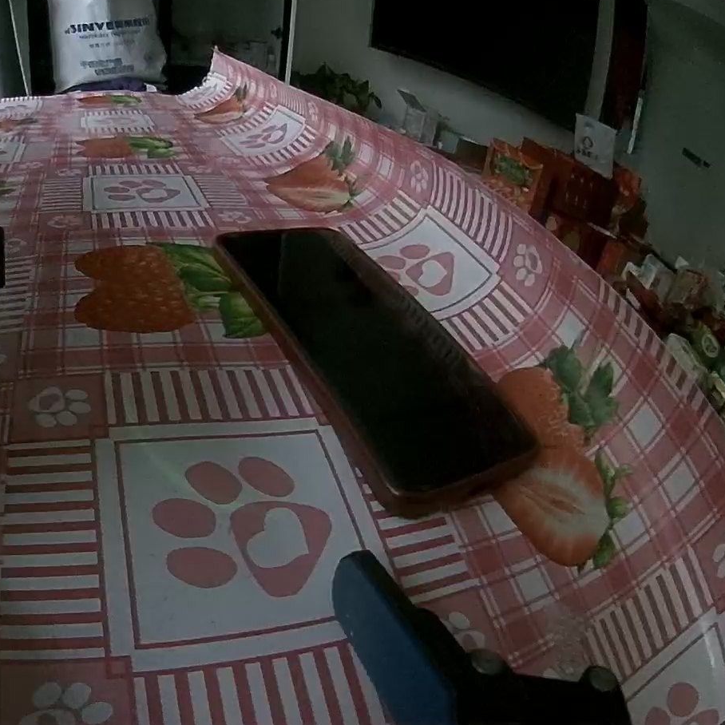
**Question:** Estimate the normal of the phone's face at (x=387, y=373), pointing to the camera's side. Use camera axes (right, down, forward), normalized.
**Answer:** [0.27, -0.76, -0.60]

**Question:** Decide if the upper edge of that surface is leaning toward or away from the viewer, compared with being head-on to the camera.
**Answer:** away

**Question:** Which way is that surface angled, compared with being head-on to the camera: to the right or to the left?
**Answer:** right

